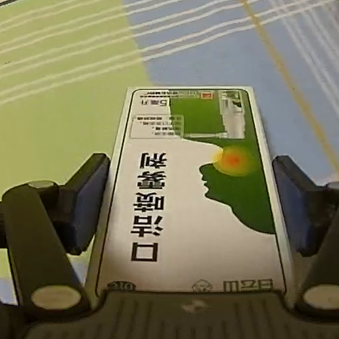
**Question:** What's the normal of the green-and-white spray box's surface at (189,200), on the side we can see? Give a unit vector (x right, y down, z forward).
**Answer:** x=-0.03, y=-0.75, z=-0.66

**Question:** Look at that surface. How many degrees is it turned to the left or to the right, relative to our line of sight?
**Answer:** 1° to the left

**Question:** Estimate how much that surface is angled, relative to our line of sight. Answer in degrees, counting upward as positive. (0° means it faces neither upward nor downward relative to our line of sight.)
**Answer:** 45

